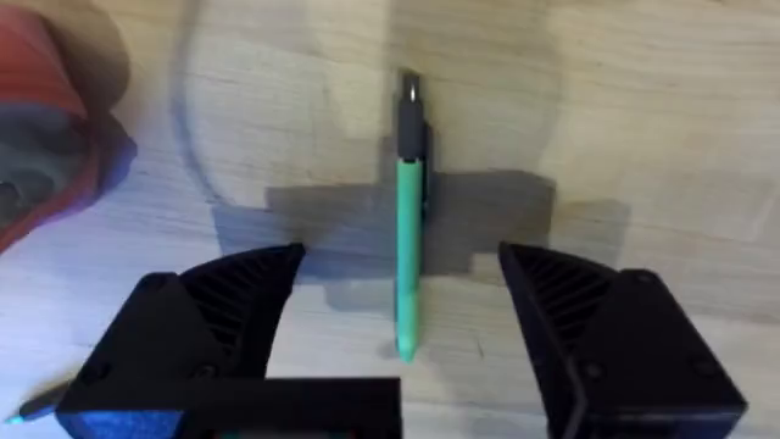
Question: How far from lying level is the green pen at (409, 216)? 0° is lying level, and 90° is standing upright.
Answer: 0 degrees

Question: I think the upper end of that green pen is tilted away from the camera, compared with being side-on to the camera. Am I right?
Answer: no

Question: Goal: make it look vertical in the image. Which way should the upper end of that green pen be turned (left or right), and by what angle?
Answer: turn it left by 2 degrees

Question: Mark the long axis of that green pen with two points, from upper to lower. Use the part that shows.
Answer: (414, 72) and (405, 361)

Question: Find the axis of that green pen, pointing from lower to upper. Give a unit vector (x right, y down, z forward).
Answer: (0.00, -0.87, -0.48)

